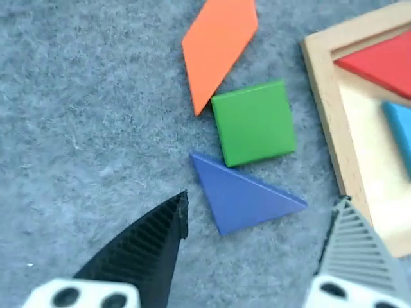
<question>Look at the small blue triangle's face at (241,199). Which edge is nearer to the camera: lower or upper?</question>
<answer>the upper edge</answer>
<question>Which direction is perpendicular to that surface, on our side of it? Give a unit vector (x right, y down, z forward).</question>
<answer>x=-0.03, y=0.21, z=-0.98</answer>
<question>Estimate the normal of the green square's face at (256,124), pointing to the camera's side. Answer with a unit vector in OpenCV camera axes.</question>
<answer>x=-0.02, y=0.20, z=-0.98</answer>
